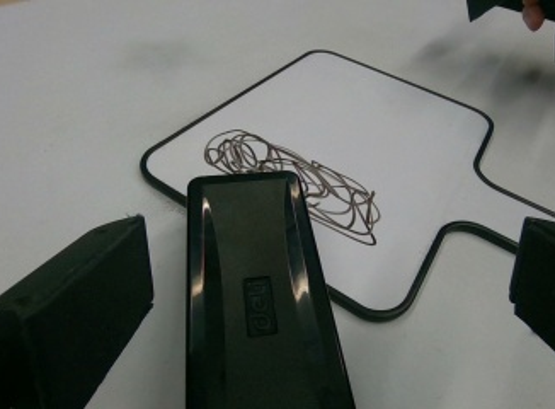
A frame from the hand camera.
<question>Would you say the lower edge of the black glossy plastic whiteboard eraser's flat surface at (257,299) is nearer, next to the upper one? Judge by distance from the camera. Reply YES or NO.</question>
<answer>YES</answer>
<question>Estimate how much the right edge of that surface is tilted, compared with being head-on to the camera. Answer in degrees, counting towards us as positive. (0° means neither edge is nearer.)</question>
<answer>-1</answer>
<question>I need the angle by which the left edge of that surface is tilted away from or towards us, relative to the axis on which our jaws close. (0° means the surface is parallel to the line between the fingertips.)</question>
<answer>6° towards us</answer>
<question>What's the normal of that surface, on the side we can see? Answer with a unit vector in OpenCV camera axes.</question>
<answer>x=0.06, y=-0.65, z=-0.75</answer>
